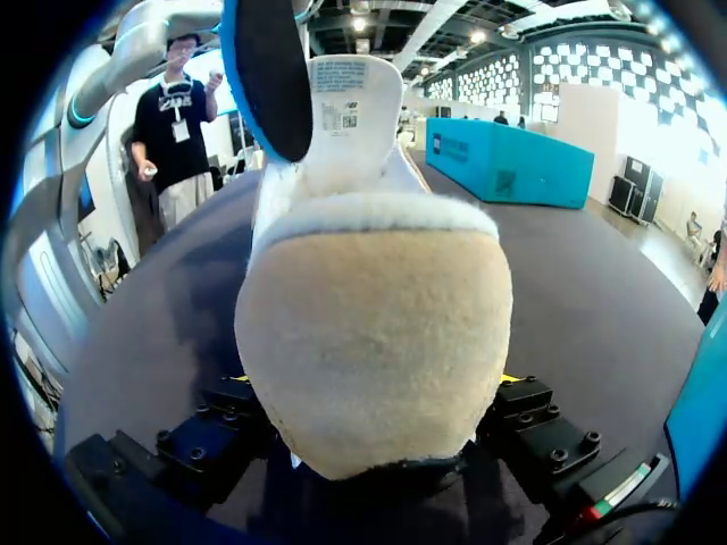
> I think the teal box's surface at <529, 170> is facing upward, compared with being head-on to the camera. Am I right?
Nope.
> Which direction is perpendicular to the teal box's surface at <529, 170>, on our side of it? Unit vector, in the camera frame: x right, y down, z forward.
(0.07, 0.59, -0.80)
